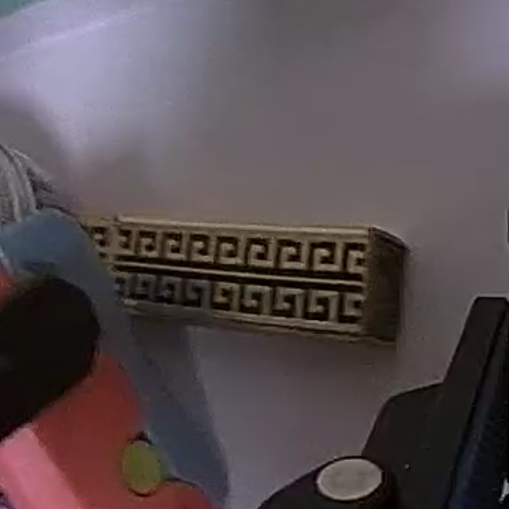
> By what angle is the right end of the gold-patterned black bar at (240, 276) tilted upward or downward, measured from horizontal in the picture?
Down by 7 deg
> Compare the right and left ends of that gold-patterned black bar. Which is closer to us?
Right
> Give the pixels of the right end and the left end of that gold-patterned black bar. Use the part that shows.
(403, 294) and (79, 252)
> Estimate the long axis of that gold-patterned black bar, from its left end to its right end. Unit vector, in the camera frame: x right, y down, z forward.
x=0.81, y=0.07, z=-0.58
